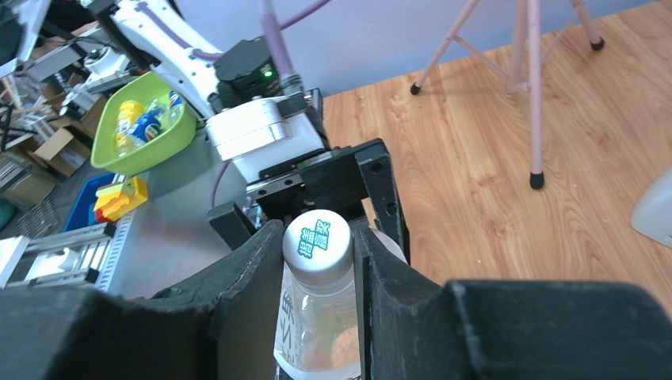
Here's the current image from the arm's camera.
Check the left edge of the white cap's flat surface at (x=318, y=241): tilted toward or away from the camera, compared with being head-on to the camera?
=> away
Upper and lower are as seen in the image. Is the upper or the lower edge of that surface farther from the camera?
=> upper
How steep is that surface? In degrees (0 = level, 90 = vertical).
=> 15°
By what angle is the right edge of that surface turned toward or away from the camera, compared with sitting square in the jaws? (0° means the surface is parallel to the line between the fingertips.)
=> 6° toward
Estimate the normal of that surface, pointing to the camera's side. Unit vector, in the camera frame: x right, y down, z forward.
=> x=-0.11, y=-0.43, z=-0.90
